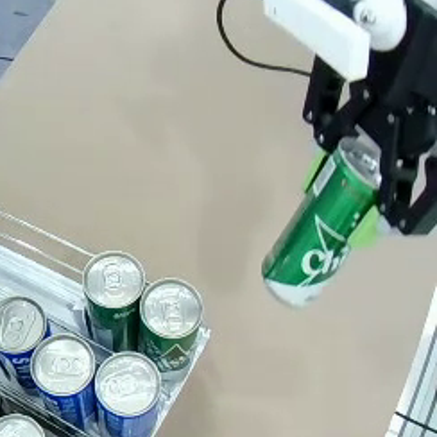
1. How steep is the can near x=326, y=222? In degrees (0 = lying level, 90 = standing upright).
64°.
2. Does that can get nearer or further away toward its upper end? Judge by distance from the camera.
Nearer.
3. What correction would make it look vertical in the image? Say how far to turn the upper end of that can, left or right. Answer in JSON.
{"turn": "left", "degrees": 29}
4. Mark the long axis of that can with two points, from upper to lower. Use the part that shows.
x=368, y=142 and x=281, y=300
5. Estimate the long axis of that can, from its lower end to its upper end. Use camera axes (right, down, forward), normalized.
(0.36, -0.74, -0.57)
